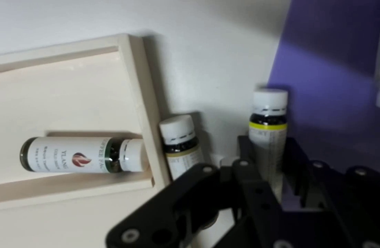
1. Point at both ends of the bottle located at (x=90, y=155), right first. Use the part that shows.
(x=148, y=156) and (x=19, y=155)
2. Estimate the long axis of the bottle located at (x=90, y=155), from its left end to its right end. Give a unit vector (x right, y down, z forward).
[0.99, 0.00, -0.12]
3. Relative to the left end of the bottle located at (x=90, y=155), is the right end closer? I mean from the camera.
Yep.
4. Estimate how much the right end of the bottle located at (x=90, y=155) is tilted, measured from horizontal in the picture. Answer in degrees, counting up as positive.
0
